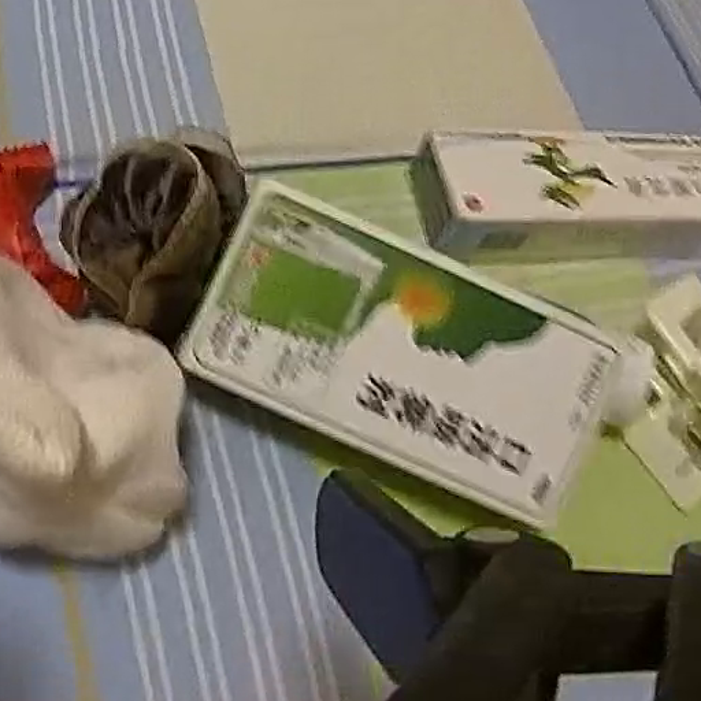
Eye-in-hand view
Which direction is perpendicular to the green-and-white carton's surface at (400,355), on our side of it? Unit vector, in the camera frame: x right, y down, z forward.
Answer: x=0.08, y=0.05, z=-1.00
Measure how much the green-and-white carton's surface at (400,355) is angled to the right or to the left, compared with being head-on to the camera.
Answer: right by 8°
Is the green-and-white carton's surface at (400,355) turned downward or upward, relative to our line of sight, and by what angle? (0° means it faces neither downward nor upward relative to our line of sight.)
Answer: down by 3°
